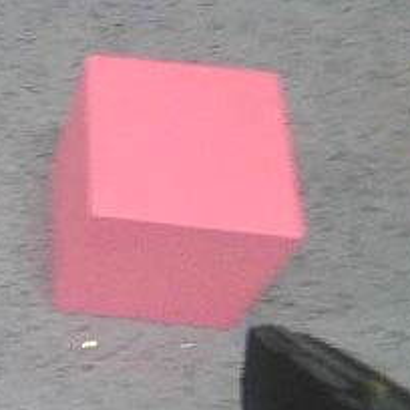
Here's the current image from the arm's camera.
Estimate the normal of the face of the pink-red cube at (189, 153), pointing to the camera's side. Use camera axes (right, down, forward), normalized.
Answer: [0.30, -0.54, -0.79]
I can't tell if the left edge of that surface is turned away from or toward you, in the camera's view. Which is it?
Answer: toward
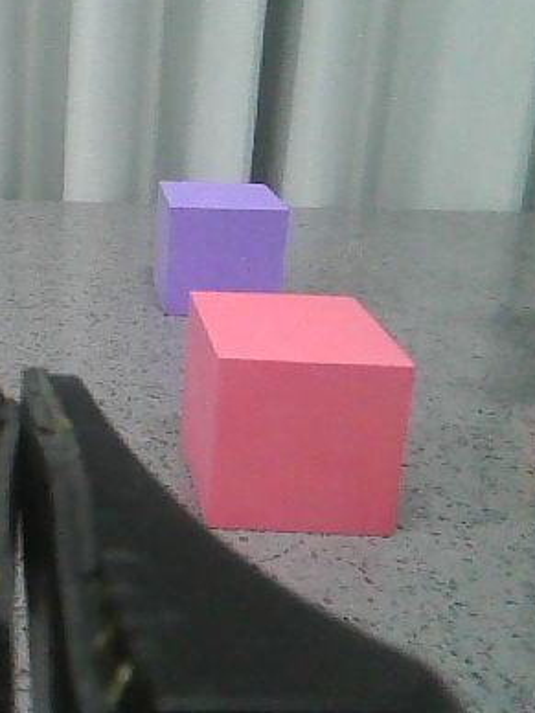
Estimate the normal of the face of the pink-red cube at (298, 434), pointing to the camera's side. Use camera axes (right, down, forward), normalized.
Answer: [0.18, 0.41, -0.89]
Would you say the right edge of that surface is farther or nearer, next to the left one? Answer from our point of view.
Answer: farther
